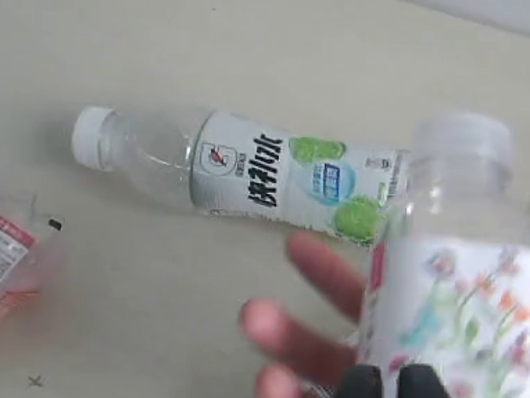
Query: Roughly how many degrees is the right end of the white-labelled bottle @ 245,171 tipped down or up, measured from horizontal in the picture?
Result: down by 11°
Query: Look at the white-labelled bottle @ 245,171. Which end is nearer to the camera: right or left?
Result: right
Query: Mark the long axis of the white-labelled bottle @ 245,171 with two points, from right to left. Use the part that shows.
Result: 400,202 and 72,136
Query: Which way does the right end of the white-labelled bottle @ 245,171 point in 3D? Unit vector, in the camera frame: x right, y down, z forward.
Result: [0.94, 0.19, -0.29]
